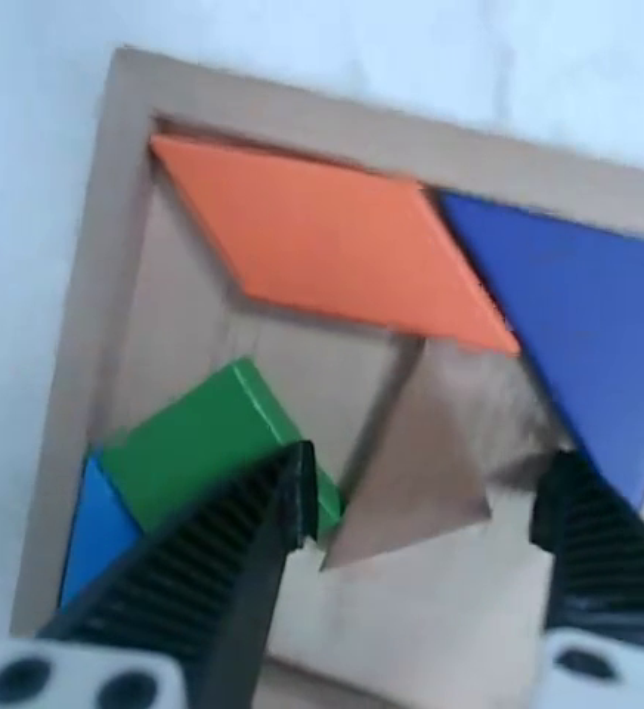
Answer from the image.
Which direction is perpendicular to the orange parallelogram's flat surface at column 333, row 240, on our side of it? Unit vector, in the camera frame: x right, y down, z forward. [-0.24, 0.28, -0.93]
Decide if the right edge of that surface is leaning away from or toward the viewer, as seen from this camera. Toward the viewer.
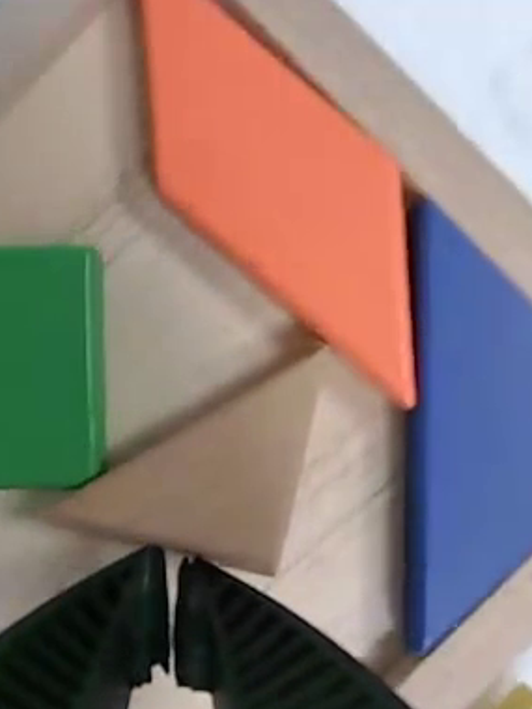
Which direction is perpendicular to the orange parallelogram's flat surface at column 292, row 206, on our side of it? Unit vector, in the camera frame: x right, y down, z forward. [0.06, -0.04, -1.00]
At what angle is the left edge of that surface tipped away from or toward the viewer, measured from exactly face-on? 5° toward the viewer.
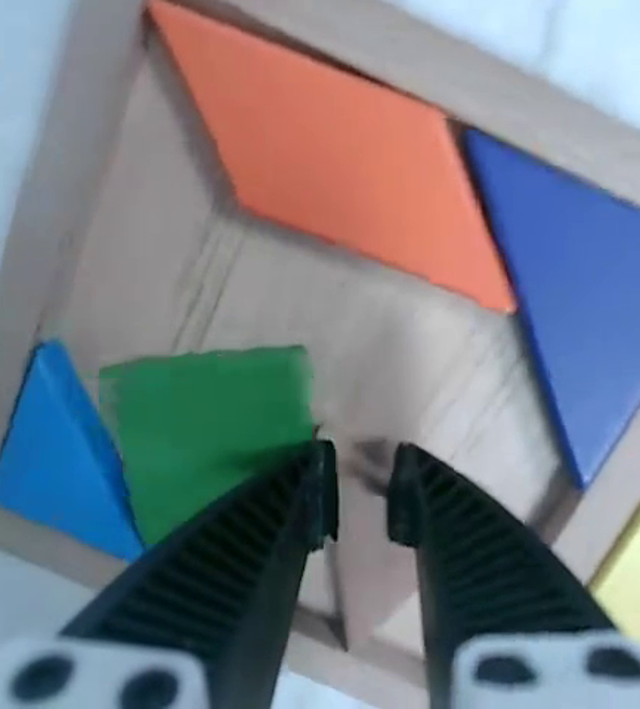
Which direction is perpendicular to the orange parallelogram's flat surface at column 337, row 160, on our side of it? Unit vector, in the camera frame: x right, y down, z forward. [-0.16, 0.37, -0.91]
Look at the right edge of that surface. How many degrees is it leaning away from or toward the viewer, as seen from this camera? 8° toward the viewer.
